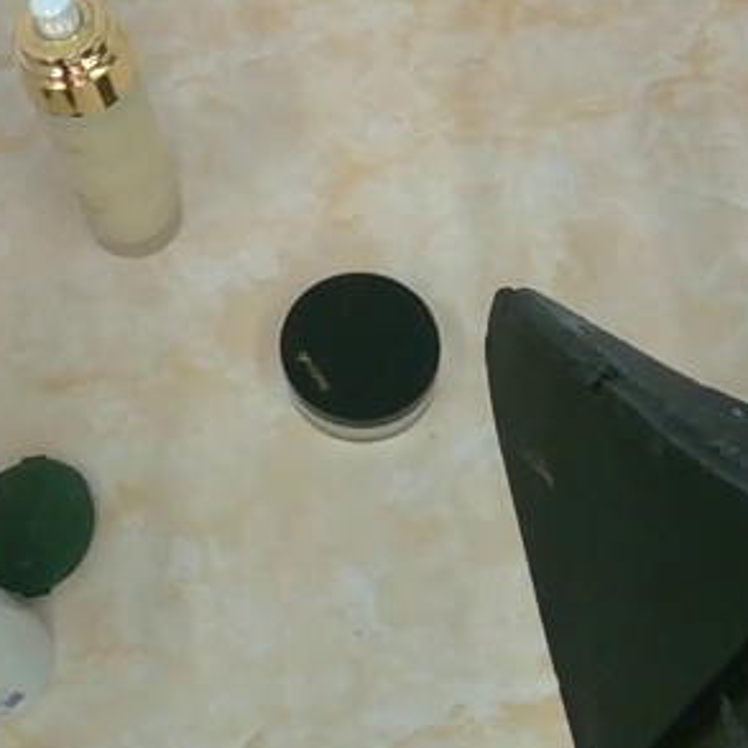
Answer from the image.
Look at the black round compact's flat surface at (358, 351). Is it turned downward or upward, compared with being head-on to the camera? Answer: upward
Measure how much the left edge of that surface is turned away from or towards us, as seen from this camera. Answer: 2° away from us
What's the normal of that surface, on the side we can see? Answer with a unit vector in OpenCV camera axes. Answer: (-0.01, -0.33, -0.94)
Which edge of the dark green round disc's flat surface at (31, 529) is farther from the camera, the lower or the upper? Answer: the upper edge
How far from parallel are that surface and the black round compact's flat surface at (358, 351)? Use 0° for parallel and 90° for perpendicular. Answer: 0°
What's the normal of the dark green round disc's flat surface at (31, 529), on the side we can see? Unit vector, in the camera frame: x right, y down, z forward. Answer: (-0.01, -0.34, -0.94)
